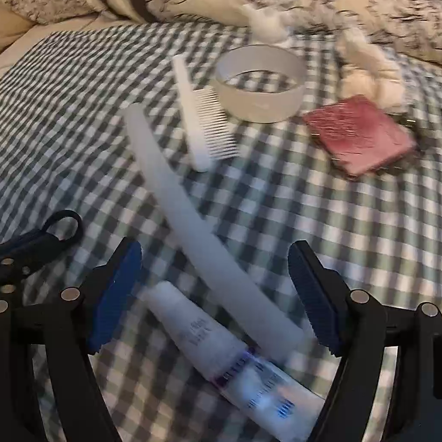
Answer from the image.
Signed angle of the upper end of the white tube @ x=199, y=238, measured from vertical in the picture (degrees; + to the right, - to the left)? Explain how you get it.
Ends: upper x=121, y=110; lower x=286, y=358
Result: -34
